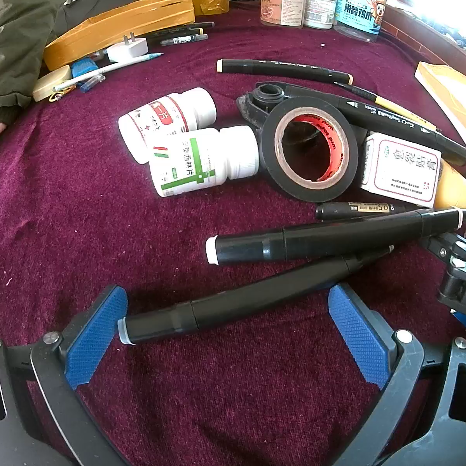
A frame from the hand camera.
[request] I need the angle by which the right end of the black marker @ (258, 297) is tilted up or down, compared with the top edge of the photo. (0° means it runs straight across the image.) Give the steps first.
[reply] Ends: right (391, 242); left (118, 332)
Result: 18° up.
